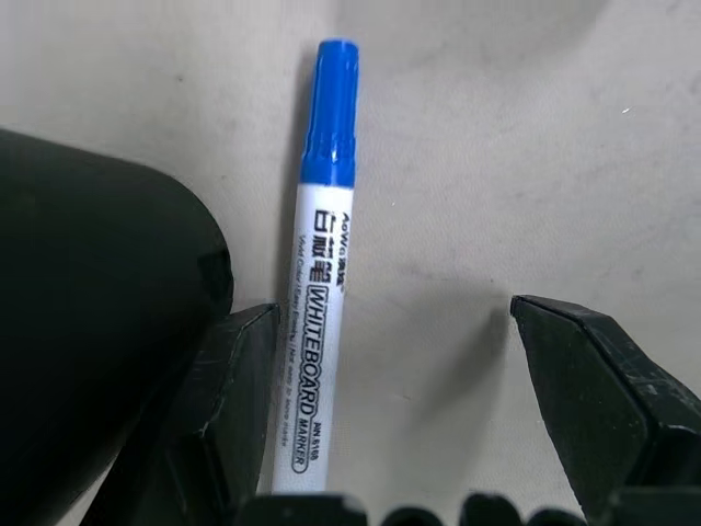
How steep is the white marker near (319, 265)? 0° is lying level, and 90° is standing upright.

3°

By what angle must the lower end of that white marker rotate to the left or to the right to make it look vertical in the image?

turn it 5° right

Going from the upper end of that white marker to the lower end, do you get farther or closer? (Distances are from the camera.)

farther

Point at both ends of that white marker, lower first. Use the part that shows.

(298, 493) and (340, 39)

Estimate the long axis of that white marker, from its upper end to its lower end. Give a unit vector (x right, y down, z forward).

(-0.10, 0.99, 0.14)

